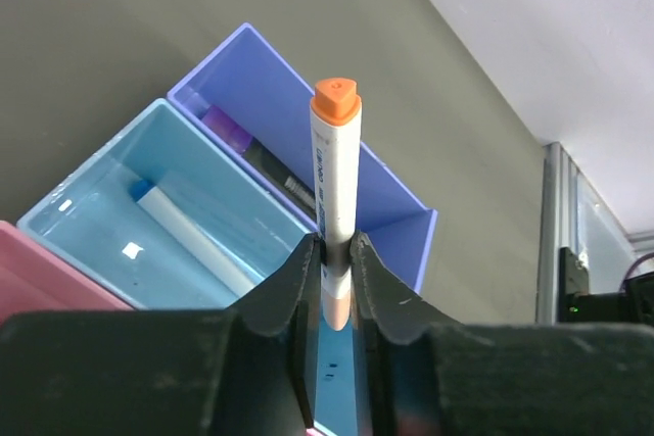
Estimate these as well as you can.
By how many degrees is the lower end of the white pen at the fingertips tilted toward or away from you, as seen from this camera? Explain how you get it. Ends: lower x=336, y=329; upper x=336, y=78
Axis, upper to lower (right, down, forward): [0.02, 0.66, 0.75]
Result: 52 degrees away
